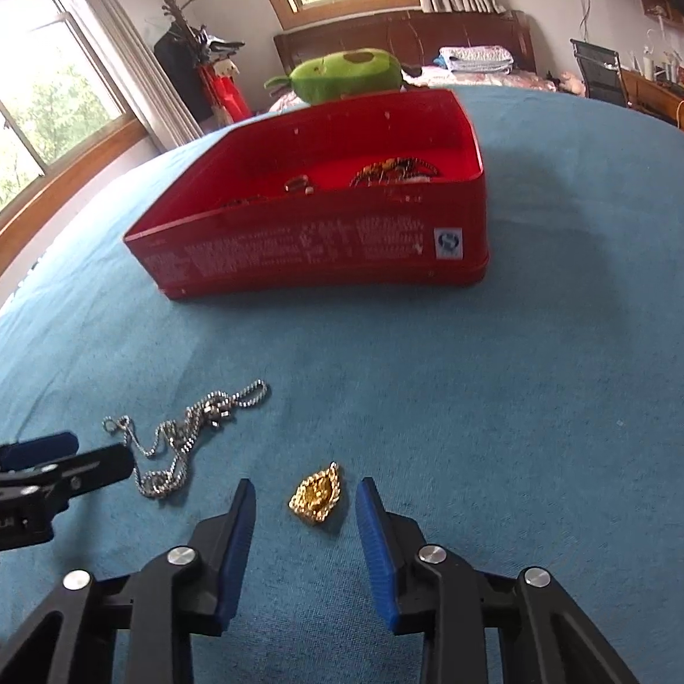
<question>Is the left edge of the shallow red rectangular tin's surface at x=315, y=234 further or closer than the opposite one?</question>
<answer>Further</answer>
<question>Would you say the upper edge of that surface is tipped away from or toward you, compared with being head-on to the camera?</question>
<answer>Toward</answer>
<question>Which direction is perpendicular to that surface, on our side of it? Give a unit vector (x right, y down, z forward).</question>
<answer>x=-0.21, y=0.77, z=-0.60</answer>
